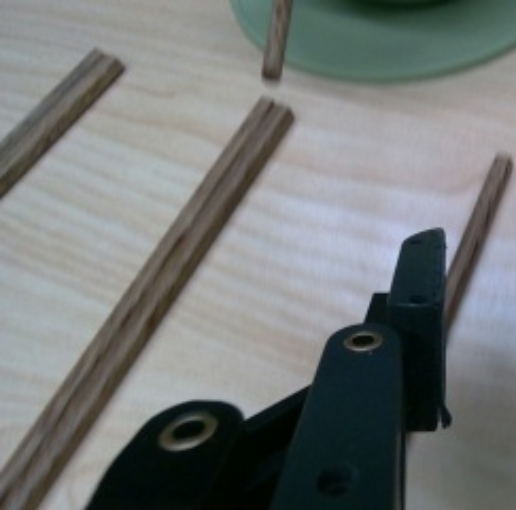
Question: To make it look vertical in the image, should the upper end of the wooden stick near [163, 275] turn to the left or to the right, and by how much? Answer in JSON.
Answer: {"turn": "left", "degrees": 34}

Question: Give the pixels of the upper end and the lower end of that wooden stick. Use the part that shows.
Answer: [279, 103] and [2, 507]

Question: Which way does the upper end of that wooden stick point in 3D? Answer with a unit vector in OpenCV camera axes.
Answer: [0.47, -0.85, 0.23]

